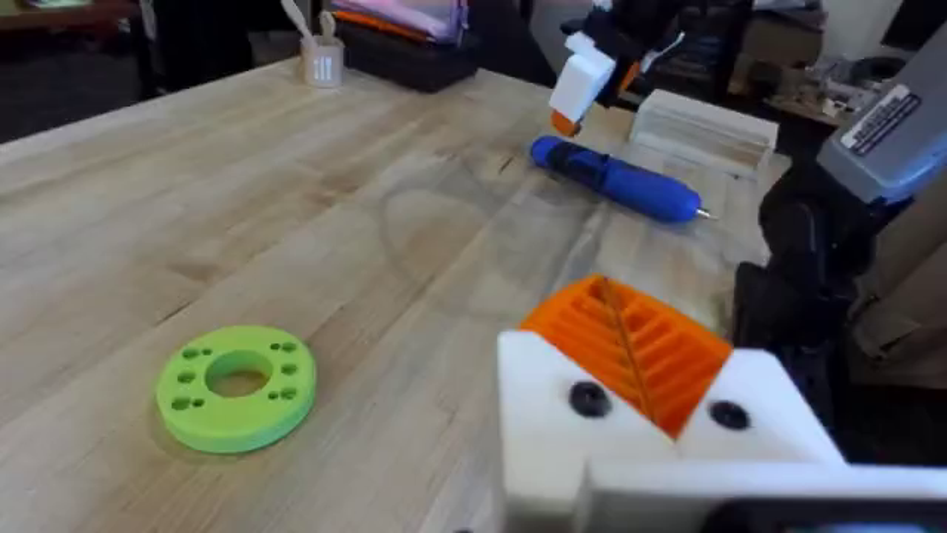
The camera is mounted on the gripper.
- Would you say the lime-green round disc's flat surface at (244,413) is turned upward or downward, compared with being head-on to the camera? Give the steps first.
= Normal (right, down, forward): (0.15, -0.76, -0.63)
Result: Up.
